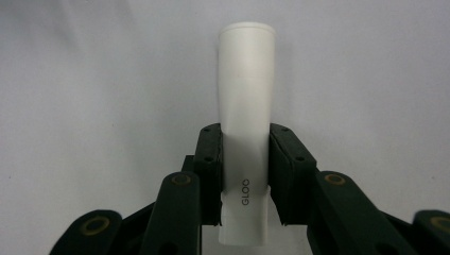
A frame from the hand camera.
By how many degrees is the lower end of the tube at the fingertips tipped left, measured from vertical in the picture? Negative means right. 1
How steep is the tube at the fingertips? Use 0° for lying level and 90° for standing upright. 3°
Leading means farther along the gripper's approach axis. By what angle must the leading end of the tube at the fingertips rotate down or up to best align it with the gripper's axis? Turn it 74° down
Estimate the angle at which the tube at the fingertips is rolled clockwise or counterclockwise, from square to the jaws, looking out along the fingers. 1° clockwise
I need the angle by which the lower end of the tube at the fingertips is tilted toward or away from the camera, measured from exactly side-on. 4° away
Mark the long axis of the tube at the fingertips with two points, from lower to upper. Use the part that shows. (243, 245) and (247, 22)
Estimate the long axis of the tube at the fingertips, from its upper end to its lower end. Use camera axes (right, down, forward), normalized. (-0.02, 1.00, 0.03)
